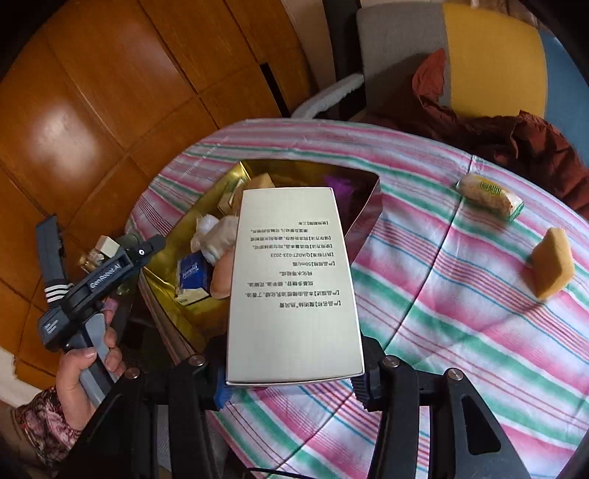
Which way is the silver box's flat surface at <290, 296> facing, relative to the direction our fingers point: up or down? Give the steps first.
Normal (right, down, forward): (0.00, -0.57, -0.83)
Fingers: (-0.01, -0.18, 0.98)
Result: up

